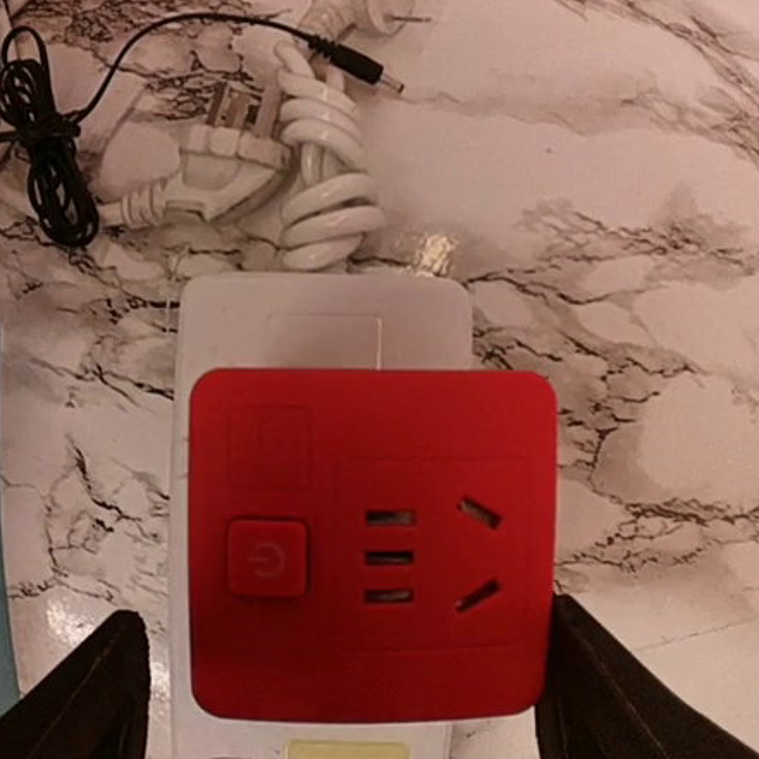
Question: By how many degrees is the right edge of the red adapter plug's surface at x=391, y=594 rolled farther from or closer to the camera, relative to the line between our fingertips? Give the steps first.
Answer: Normal (right, down, forward): (0.08, -0.09, -0.99)
Line between the fingertips: (1.00, -0.01, 0.09)
Result: 0°

